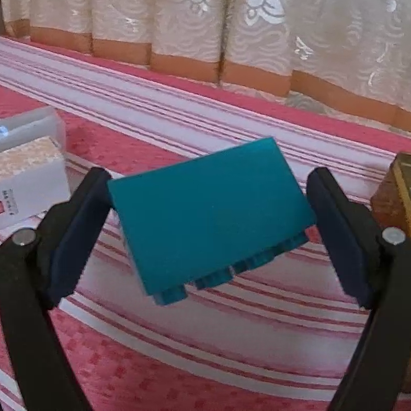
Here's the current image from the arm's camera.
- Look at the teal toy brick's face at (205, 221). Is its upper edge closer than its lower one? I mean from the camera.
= No.
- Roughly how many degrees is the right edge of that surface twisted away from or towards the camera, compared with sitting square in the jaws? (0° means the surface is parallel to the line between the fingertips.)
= Away by 11°.
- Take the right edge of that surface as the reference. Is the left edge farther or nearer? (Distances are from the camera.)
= Nearer.
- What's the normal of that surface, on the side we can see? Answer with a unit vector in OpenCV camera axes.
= [0.20, -0.27, -0.94]
